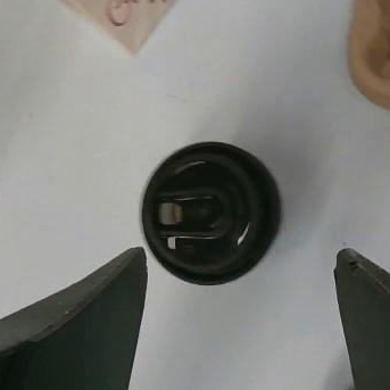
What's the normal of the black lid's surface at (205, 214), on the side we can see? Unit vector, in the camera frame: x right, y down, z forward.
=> x=-0.25, y=-0.08, z=-0.96
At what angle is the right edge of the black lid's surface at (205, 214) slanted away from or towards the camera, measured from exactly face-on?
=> Towards by 13 degrees.
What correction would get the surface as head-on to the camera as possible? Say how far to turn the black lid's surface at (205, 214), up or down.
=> Turn it down by 2 degrees.
